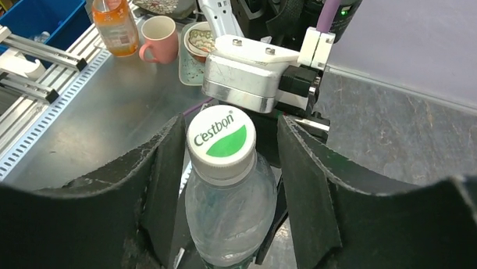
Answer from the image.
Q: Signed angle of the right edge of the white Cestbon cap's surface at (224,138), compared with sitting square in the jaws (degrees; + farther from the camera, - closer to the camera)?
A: -1
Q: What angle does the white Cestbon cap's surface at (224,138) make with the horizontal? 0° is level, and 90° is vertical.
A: 3 degrees
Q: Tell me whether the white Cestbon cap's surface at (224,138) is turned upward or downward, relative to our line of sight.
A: Upward
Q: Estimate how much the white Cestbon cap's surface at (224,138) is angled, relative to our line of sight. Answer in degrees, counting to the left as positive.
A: 3
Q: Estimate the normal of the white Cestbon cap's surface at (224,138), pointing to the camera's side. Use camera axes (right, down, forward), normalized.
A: [-0.01, -0.48, -0.88]
